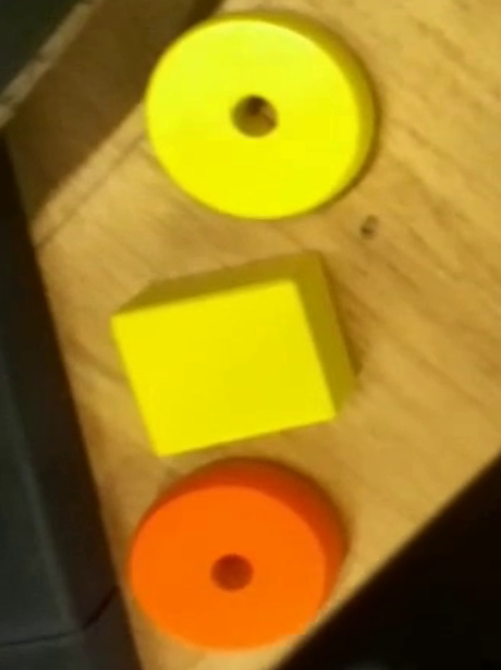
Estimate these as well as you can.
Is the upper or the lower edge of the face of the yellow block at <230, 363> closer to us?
Upper

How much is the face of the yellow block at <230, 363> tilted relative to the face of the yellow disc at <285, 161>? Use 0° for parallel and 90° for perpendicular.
1 degree

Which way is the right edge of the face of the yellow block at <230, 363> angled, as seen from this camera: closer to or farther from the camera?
Closer

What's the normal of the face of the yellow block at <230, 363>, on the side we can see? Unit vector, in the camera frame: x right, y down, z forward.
(-0.32, 0.37, -0.87)

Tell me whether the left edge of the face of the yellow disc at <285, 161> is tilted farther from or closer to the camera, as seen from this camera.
Farther

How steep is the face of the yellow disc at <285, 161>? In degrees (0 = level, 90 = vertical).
1 degree

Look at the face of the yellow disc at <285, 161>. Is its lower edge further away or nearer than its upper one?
Further away

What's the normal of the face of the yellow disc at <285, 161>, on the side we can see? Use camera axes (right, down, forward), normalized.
(-0.30, 0.39, -0.87)

